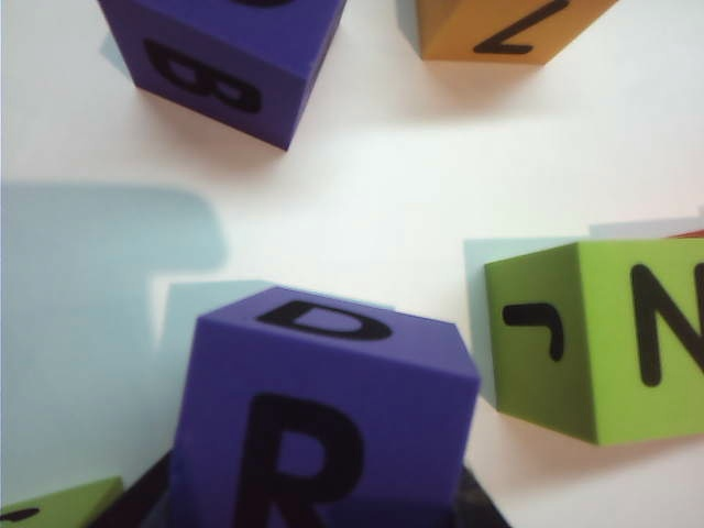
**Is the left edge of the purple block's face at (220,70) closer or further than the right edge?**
Further.

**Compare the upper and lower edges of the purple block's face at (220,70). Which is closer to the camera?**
The upper edge.

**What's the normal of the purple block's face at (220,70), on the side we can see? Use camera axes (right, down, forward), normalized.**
[-0.32, 0.93, -0.18]

